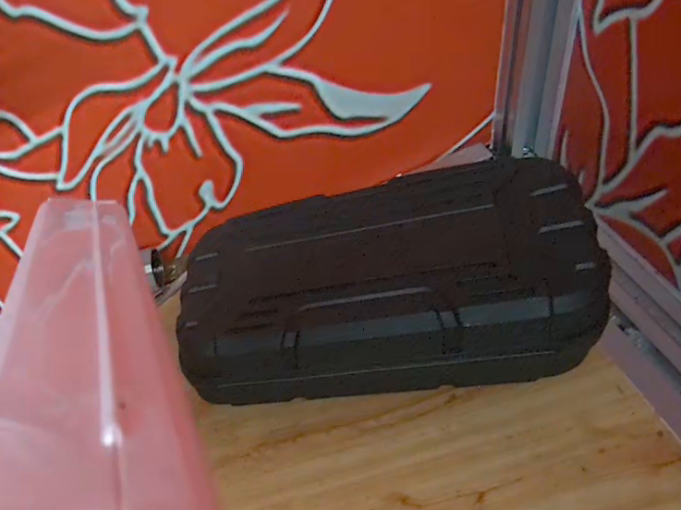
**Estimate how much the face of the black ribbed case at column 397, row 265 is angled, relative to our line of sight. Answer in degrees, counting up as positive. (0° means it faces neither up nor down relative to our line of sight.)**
46

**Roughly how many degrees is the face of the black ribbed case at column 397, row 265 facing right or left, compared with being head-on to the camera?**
4° left

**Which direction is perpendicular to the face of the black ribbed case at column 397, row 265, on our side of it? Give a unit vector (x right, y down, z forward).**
(-0.11, -0.73, -0.68)

